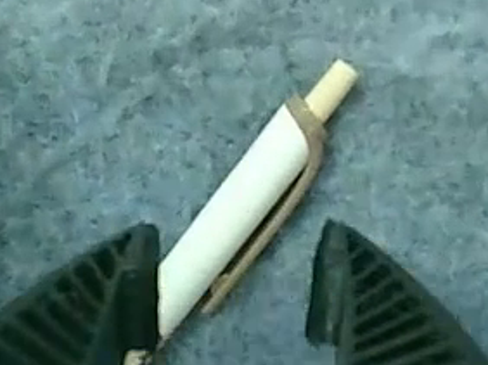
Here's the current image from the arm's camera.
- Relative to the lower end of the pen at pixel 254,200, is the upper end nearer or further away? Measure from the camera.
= Nearer.
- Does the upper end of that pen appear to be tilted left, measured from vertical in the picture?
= No.
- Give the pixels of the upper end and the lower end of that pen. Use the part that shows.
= 350,65 and 155,341
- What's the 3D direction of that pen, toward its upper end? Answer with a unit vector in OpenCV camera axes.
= [0.54, -0.78, -0.32]
